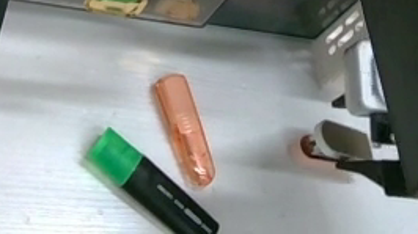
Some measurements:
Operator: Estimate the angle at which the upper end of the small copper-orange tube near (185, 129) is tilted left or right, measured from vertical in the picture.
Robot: 18 degrees left
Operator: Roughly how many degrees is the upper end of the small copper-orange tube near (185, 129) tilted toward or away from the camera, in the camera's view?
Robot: 11 degrees away from the camera
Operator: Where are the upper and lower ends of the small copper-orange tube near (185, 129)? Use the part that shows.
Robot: (168, 75) and (204, 186)
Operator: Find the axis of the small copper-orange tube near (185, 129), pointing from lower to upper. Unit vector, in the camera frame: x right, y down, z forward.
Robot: [-0.35, -0.92, 0.19]
